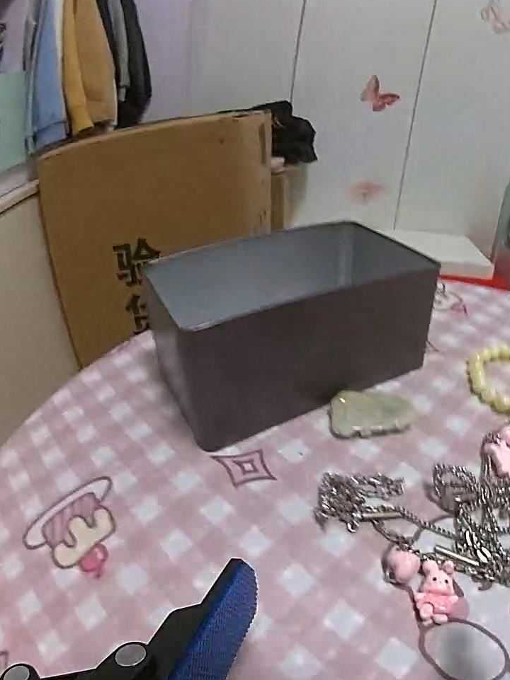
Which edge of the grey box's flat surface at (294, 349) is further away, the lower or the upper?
Lower
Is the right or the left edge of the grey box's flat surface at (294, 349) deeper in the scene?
Right
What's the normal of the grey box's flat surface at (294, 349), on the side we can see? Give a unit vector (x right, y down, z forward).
(0.41, 0.44, -0.80)
